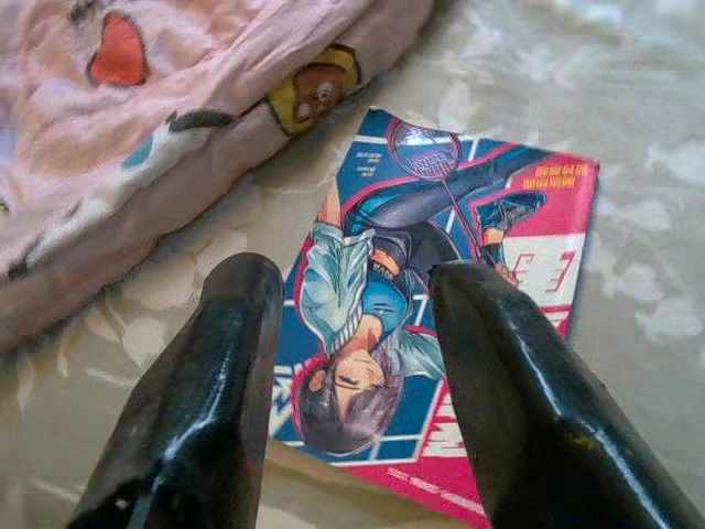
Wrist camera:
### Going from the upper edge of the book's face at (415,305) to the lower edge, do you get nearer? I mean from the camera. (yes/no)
yes

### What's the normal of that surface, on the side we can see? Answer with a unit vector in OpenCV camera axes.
(-0.15, -0.44, -0.88)

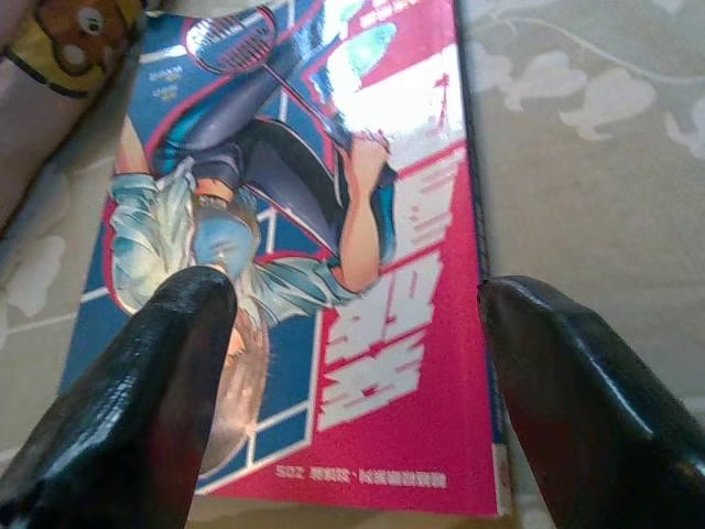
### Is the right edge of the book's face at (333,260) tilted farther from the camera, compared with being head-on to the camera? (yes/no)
no

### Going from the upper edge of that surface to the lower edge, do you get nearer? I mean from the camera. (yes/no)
yes

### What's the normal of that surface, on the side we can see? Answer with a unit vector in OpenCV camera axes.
(-0.30, -0.35, -0.89)

